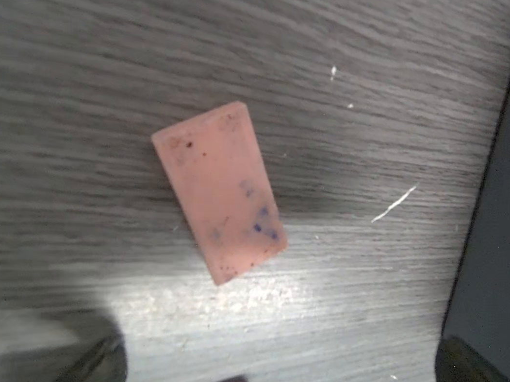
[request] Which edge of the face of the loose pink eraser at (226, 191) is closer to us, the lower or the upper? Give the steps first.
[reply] Normal (right, down, forward): (0.34, 0.29, -0.89)
Result: Upper
